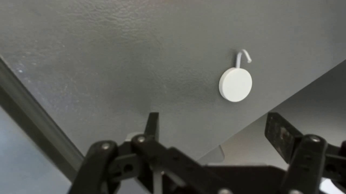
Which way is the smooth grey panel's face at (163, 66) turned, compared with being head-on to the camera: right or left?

Right.

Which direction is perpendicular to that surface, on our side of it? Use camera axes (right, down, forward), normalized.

(0.30, 0.26, -0.92)

